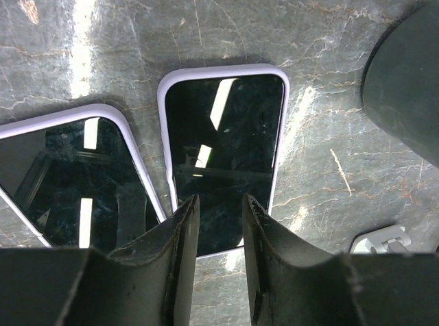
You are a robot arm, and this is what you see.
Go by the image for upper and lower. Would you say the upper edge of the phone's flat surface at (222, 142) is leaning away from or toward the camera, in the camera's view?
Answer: Toward the camera
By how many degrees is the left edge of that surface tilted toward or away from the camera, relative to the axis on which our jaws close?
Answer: Toward the camera by 16°
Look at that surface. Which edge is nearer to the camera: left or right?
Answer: The left edge
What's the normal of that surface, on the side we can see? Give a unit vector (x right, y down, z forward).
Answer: (0.26, 0.55, -0.79)
